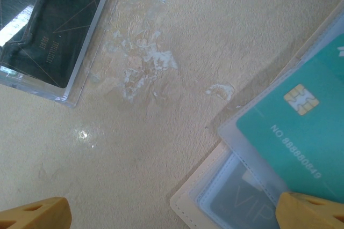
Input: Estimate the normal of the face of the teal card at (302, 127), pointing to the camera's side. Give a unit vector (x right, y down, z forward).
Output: x=-0.48, y=-0.15, z=-0.87
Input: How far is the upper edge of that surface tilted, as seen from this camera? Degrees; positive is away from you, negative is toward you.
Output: 5
